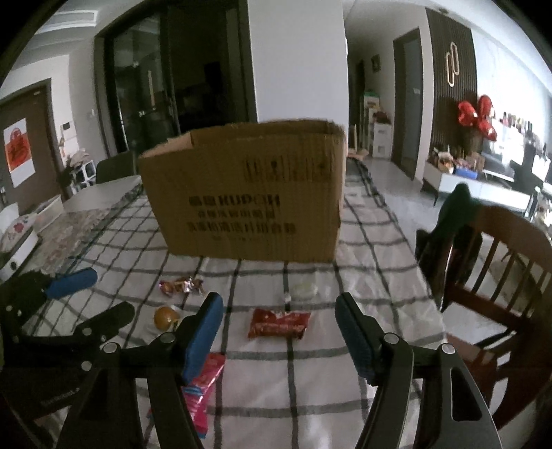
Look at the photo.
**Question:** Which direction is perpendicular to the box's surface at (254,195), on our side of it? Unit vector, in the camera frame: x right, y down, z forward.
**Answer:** (-0.15, 0.58, -0.80)

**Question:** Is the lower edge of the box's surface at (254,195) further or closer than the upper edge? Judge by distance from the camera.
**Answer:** further

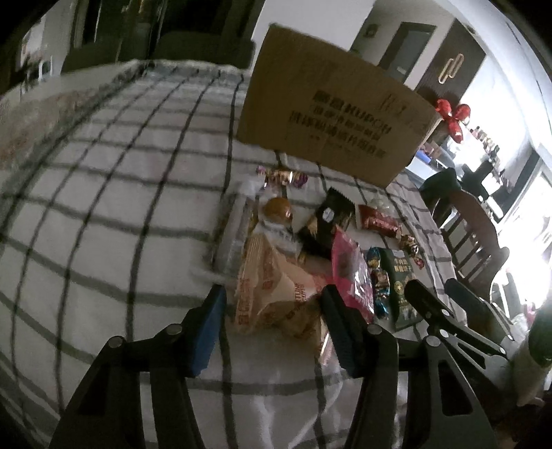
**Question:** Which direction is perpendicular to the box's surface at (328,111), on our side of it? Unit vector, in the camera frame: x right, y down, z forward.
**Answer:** (-0.04, 0.80, -0.60)

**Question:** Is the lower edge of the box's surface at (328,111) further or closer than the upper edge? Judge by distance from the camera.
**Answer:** further

